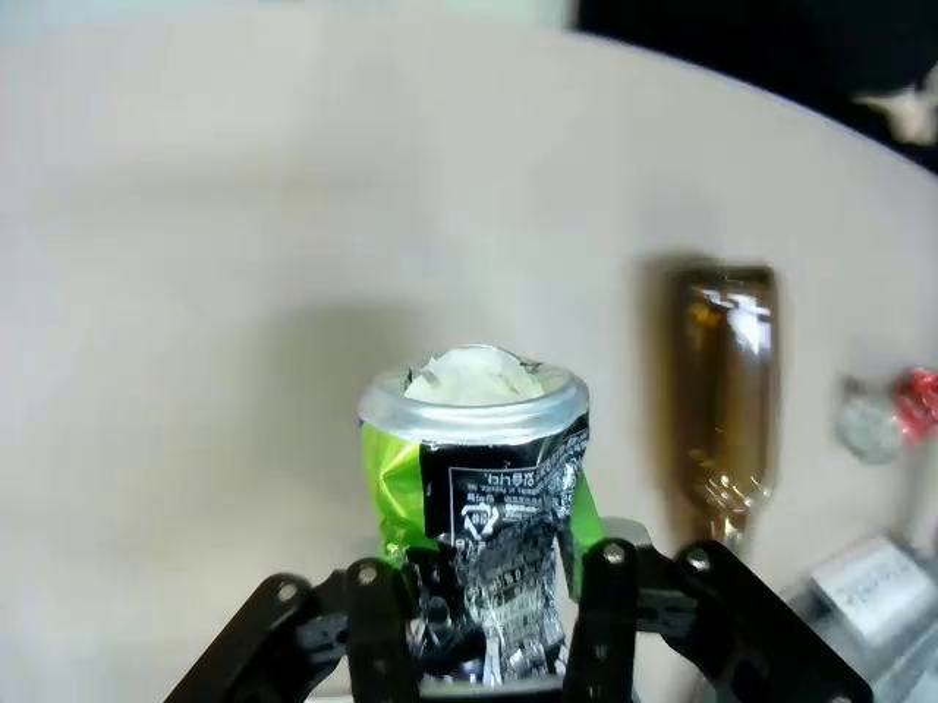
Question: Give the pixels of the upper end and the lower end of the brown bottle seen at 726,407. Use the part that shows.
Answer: 718,265 and 723,549

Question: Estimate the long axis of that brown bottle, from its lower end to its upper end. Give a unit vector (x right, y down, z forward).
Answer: x=-0.19, y=-0.95, z=-0.26

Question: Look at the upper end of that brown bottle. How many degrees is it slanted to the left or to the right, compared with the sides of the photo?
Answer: left by 1°

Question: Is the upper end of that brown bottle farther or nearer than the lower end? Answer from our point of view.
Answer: nearer

